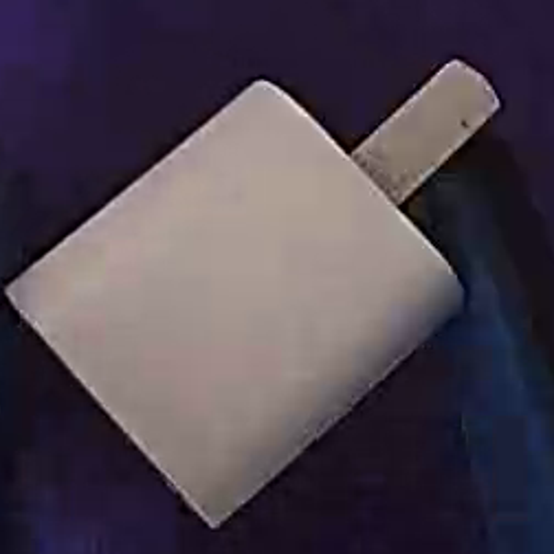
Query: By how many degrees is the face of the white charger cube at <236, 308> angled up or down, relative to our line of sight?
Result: 7° up
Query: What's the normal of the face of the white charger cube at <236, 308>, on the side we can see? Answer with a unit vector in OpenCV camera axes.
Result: x=0.10, y=-0.15, z=-0.98
